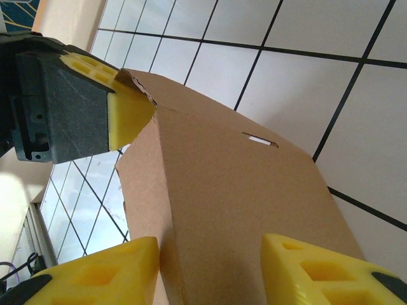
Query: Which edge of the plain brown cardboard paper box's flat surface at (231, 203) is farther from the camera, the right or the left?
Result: The right edge
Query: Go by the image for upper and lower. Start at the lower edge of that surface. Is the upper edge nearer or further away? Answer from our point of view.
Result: Further away
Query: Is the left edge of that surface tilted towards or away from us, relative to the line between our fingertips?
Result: Towards us
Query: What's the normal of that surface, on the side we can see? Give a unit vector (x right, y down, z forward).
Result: [0.62, -0.49, -0.61]
